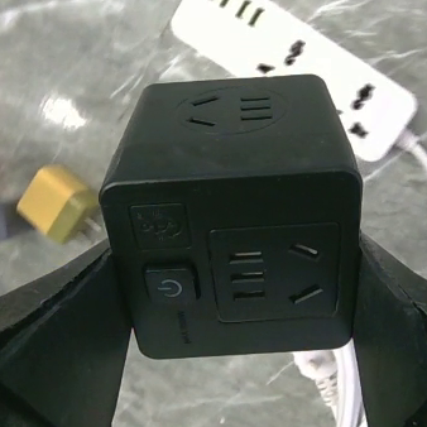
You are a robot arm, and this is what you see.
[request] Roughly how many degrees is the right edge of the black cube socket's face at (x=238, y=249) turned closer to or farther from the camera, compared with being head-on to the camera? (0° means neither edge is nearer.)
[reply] closer by 1 deg
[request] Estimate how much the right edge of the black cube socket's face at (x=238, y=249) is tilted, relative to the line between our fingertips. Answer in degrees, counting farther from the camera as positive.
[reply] 2
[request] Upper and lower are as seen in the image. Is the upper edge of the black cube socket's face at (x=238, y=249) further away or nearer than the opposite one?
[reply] nearer
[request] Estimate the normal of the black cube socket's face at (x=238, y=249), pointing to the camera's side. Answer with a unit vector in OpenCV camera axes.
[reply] x=-0.06, y=0.55, z=-0.83
